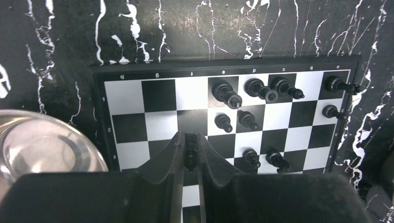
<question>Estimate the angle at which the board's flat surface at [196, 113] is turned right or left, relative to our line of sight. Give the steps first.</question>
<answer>Normal (right, down, forward): [0.17, 0.35, -0.92]
Result: 10 degrees right</answer>
